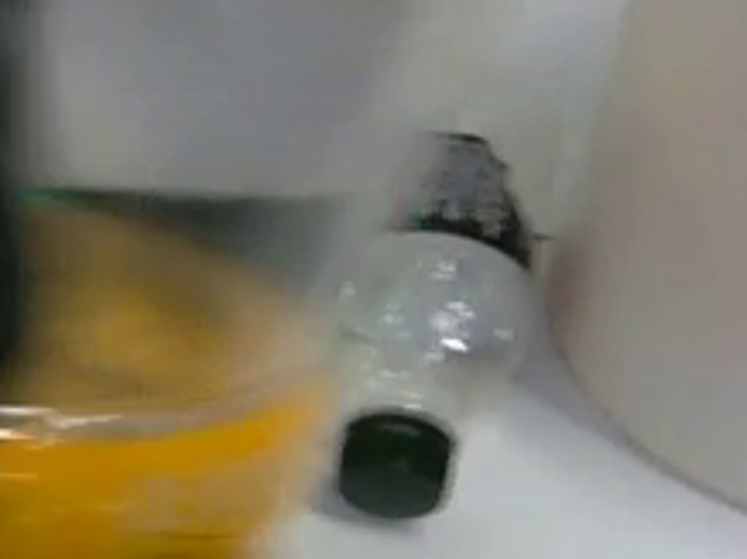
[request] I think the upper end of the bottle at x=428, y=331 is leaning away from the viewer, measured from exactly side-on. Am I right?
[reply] Yep.
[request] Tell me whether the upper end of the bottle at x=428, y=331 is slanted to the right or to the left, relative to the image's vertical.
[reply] Right.
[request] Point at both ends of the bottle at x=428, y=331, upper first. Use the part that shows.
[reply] x=490, y=140 and x=368, y=514
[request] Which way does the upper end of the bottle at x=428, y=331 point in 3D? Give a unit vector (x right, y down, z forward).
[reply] (0.26, -0.86, 0.43)
